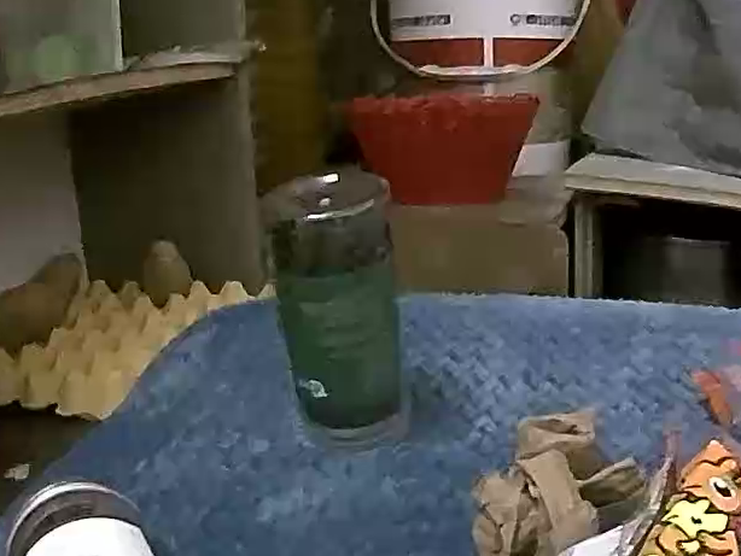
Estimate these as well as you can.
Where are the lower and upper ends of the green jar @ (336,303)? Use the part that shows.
(354,438) and (320,169)

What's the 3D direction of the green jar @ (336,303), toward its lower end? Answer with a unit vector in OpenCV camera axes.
[0.09, 0.92, 0.39]

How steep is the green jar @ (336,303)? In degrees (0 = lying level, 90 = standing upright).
83 degrees

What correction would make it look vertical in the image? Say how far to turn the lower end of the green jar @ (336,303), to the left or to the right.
Turn it left by 7 degrees

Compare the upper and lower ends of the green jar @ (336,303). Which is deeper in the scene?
Lower

